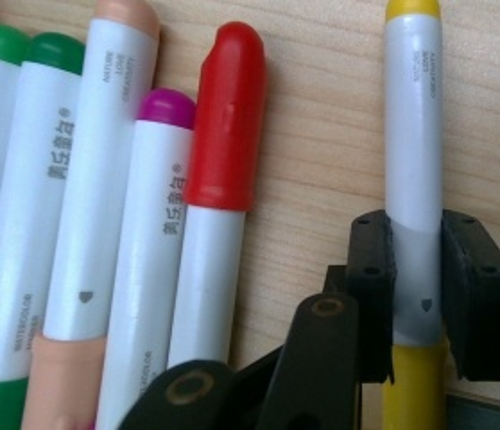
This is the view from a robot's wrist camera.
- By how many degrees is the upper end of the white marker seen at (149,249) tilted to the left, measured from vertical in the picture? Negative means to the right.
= -7
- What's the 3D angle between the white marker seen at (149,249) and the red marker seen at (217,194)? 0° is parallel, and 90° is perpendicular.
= 2 degrees
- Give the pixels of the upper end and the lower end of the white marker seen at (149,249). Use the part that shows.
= (170,90) and (126,426)
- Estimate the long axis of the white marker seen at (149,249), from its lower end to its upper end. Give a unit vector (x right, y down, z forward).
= [0.13, -0.99, -0.07]
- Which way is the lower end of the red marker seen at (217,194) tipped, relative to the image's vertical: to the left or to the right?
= left
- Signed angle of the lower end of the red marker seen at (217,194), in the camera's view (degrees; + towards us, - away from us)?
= -5
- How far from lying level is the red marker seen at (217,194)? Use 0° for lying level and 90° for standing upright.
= 1 degree
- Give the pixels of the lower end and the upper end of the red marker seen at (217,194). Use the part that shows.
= (193,366) and (242,23)
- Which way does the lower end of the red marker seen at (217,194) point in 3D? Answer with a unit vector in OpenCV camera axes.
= [-0.14, 0.98, 0.11]
